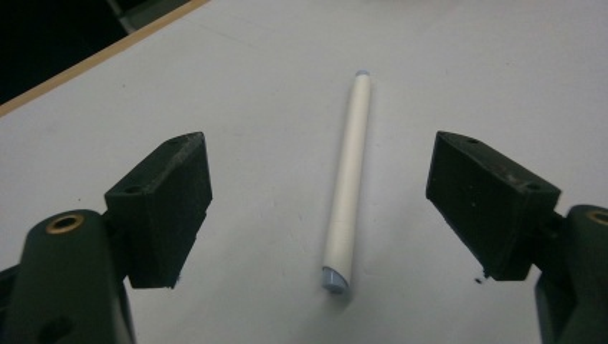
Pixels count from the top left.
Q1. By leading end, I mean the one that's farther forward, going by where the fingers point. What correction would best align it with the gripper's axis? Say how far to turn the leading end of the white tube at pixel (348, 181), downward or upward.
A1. Turn it 36° downward.

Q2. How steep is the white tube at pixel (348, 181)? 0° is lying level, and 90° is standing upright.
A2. 0°.

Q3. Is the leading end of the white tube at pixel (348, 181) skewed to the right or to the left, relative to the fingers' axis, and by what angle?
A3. 14° to the right.

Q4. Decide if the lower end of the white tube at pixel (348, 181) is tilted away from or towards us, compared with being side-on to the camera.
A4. Towards us.

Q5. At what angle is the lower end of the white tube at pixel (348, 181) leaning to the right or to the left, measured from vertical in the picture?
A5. 8° to the left.

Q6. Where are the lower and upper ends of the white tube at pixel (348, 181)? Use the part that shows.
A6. (333, 292) and (363, 70)

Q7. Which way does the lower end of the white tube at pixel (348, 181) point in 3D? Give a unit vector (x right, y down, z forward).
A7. (-0.19, 0.79, -0.59)

